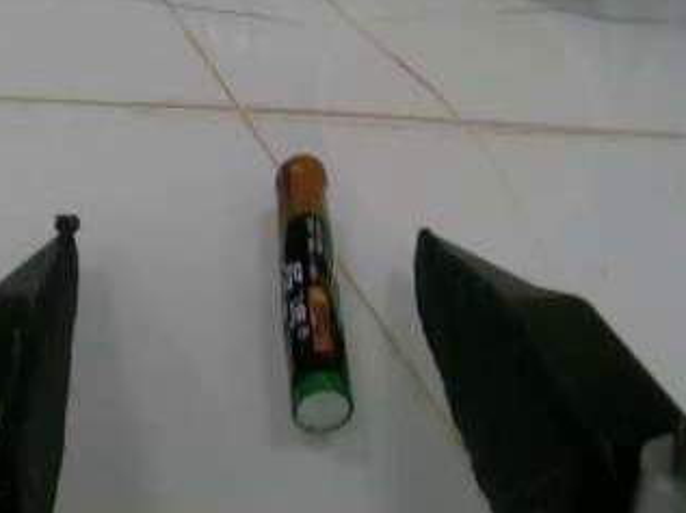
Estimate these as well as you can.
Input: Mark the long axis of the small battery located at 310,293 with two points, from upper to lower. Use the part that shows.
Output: 296,154 and 323,434
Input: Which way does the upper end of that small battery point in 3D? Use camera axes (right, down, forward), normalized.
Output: [-0.12, -0.71, 0.70]
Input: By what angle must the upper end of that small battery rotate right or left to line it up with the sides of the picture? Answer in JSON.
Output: {"turn": "right", "degrees": 5}
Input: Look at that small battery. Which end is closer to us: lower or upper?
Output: The lower end
